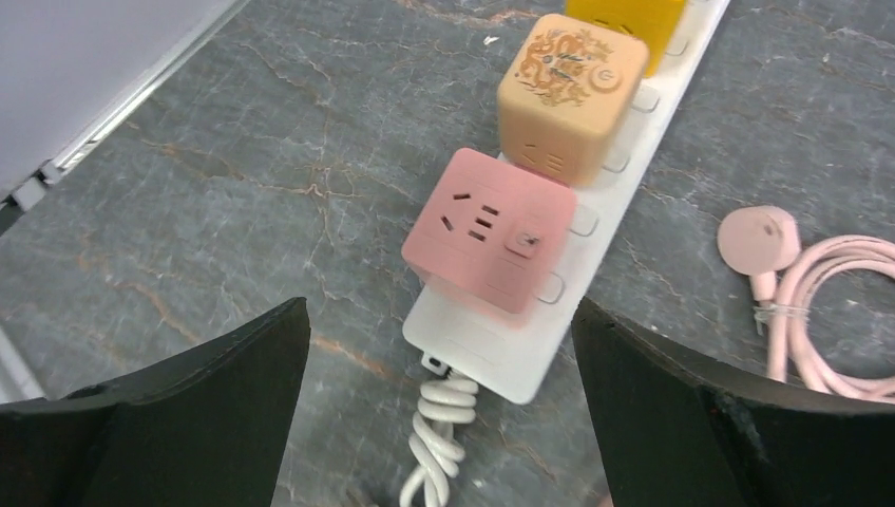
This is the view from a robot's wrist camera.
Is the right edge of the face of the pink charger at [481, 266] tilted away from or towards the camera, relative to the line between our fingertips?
Towards
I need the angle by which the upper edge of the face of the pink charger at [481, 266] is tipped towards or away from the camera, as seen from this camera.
Away by 14 degrees
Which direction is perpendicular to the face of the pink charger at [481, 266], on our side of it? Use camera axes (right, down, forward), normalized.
[-0.14, -0.26, -0.95]
